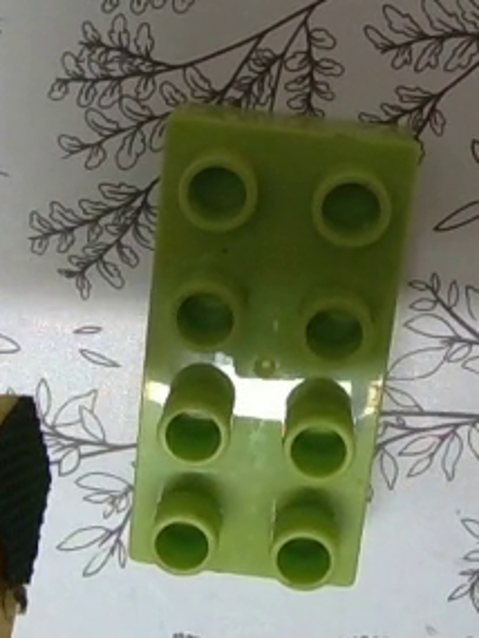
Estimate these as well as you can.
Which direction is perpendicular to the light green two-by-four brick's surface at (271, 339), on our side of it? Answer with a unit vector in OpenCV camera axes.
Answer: x=-0.09, y=0.45, z=-0.89
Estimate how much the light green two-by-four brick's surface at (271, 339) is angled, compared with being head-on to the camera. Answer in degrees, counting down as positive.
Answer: 28
